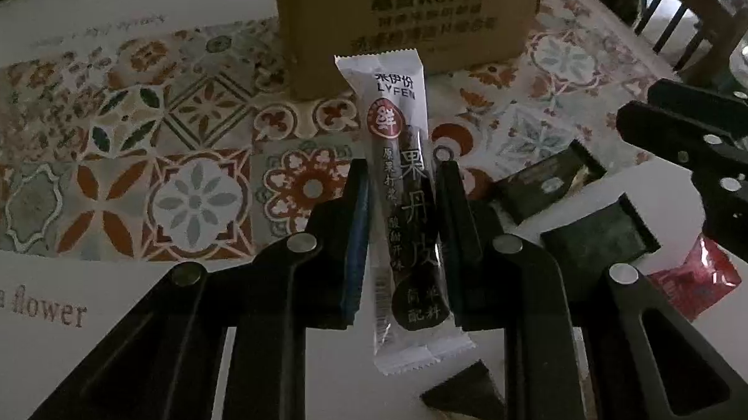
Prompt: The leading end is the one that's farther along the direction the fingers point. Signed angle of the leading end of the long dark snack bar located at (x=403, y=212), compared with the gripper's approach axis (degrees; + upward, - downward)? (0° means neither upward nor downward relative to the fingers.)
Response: 52

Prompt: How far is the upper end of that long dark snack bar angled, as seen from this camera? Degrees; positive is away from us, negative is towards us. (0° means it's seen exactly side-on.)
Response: 3

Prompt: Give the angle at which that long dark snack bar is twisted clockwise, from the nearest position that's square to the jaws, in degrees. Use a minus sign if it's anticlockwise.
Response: -6

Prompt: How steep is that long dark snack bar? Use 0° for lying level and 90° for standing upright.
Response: 26 degrees

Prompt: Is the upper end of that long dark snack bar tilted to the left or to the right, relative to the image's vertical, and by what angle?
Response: 5 degrees left

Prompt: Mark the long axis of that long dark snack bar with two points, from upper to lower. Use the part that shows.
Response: (x=391, y=51) and (x=417, y=370)

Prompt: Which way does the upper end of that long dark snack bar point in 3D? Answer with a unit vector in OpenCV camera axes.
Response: (-0.06, -1.00, 0.05)

